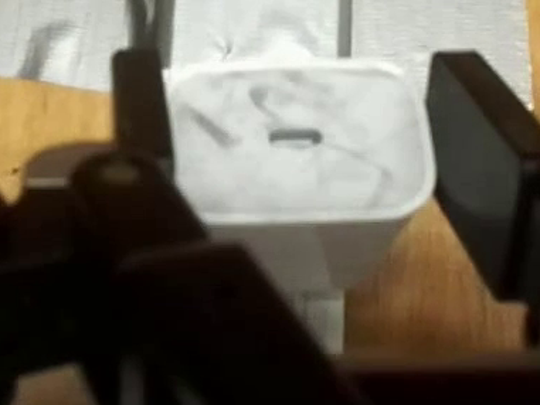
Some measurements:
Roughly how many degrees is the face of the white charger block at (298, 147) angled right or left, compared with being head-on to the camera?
Right by 5°
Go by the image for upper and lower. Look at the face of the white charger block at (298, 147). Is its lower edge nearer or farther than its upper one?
Nearer
